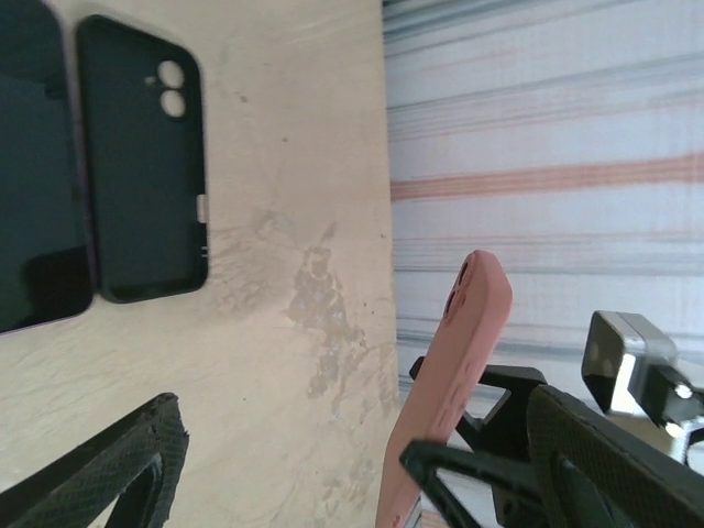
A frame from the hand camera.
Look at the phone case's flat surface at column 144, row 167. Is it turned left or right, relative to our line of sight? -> Right.
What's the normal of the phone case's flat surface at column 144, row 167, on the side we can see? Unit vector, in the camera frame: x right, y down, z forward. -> [0.89, 0.01, -0.45]
